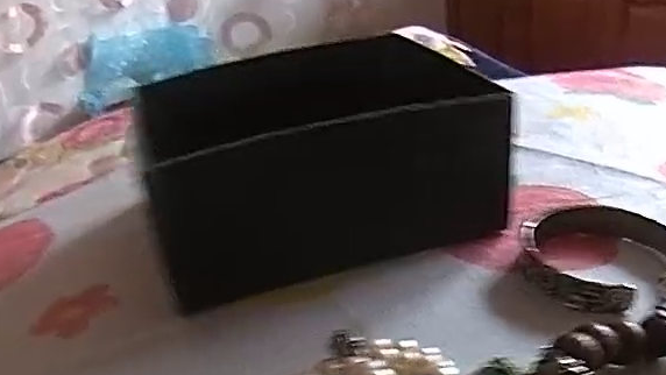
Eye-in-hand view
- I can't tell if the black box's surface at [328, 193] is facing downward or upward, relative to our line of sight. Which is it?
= Down.
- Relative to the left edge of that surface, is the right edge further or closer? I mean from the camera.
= Further.
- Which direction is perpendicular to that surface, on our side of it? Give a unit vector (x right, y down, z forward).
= x=0.28, y=0.37, z=-0.89
